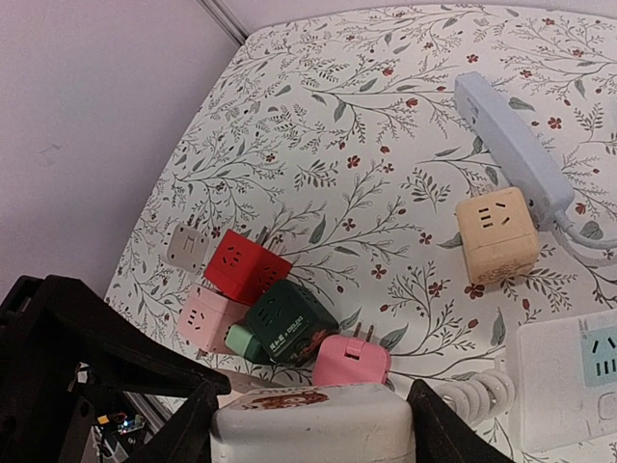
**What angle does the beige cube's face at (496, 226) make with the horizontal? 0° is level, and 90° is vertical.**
1°.

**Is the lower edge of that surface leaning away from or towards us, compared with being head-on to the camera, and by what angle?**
Towards by 22°.

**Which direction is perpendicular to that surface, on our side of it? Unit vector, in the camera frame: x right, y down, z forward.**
[-0.47, -0.36, -0.81]

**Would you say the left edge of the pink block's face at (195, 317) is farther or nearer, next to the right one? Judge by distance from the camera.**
Farther.

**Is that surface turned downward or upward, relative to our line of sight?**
Up.

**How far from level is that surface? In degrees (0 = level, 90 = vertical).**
2°.

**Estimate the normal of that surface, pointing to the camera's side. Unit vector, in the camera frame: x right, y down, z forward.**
[-0.44, -0.36, -0.82]

